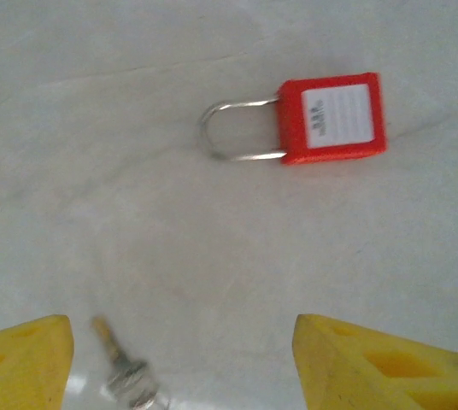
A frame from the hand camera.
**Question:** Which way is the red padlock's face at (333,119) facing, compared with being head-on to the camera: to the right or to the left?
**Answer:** Right

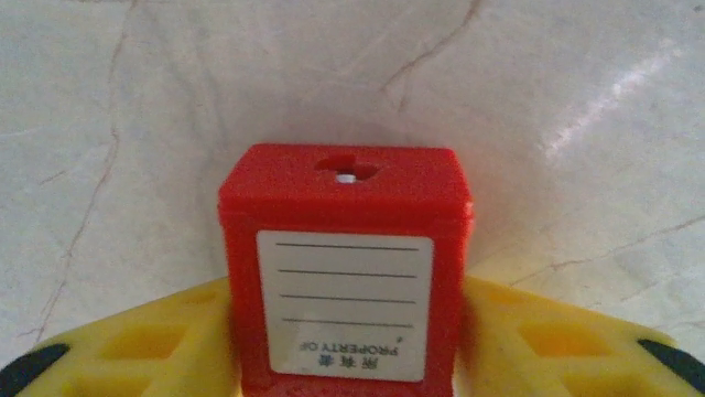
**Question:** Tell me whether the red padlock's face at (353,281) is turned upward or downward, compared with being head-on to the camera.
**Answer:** Down

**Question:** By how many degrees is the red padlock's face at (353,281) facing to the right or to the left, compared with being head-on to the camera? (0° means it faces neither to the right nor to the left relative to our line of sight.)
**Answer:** 4 degrees left

